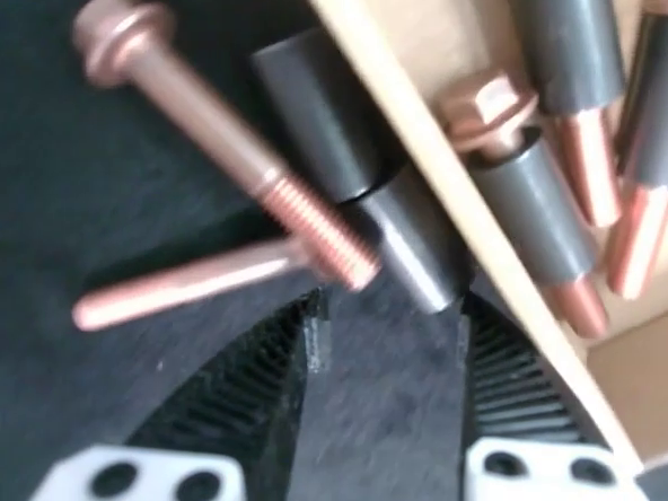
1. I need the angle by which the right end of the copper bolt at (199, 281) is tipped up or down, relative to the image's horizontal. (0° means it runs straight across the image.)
17 deg up.
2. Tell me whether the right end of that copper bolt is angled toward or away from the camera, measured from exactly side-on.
Toward the camera.
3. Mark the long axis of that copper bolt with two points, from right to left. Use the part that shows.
(307, 247) and (74, 319)
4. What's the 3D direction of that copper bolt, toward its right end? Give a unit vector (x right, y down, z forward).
x=0.95, y=-0.29, z=-0.12
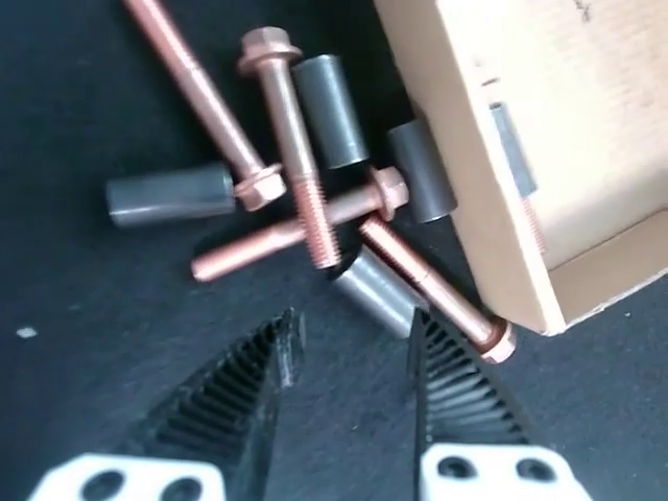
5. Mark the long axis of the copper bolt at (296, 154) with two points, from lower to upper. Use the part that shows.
(328, 267) and (260, 28)
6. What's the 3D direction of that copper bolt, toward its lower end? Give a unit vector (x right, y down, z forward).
x=0.27, y=0.95, z=0.15
